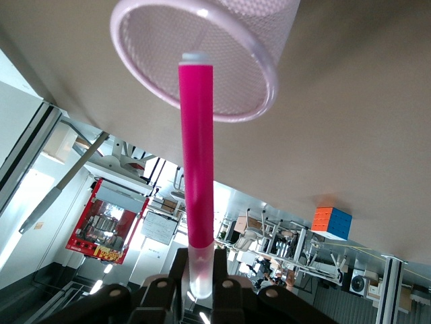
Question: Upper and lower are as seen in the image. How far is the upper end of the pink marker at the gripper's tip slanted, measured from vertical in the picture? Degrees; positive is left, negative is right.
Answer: 2

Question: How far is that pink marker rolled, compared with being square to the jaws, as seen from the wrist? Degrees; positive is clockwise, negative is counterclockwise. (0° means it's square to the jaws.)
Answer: 0

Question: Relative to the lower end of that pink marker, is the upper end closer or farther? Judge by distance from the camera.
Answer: closer

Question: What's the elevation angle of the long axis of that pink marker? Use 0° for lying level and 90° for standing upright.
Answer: 47°

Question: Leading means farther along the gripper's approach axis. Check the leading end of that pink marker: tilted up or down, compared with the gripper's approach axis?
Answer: down

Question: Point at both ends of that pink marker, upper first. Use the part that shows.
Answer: [194, 52] and [204, 299]

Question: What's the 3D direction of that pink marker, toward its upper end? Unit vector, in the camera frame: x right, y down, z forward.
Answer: [-0.01, -0.94, -0.35]

